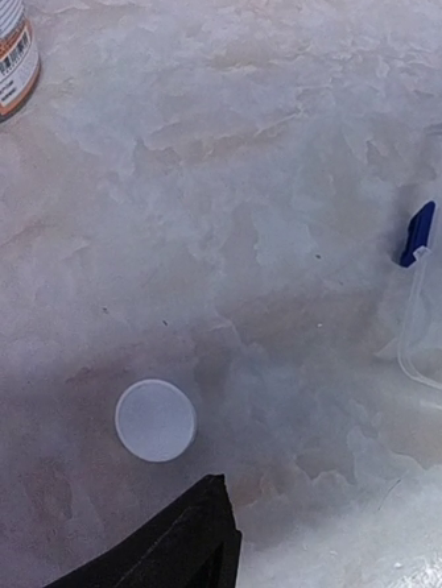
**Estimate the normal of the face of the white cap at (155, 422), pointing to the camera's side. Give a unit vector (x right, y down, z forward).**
(0.01, -0.34, -0.94)

